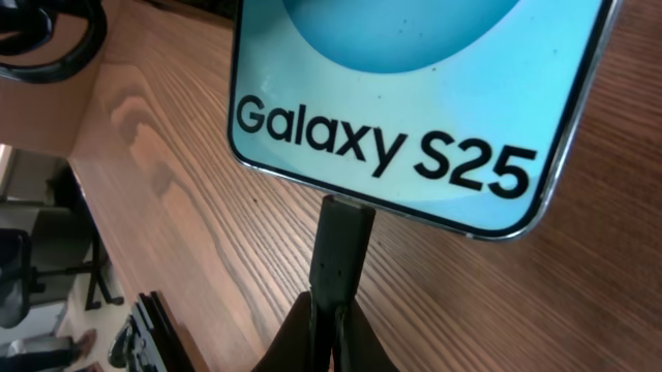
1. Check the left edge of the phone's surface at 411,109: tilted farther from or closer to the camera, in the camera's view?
farther
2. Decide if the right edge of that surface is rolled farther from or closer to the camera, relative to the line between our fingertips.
closer
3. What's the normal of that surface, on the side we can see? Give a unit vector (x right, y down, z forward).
(-0.47, 0.17, -0.87)
